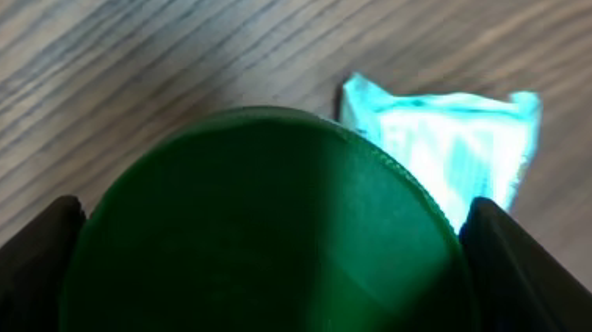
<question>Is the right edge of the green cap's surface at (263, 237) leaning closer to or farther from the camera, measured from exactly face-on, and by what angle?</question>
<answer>2° farther from the camera</answer>
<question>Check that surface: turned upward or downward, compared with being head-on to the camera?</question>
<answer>Downward</answer>
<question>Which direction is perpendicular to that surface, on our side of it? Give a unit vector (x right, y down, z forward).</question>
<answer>(0.10, 0.11, -0.99)</answer>
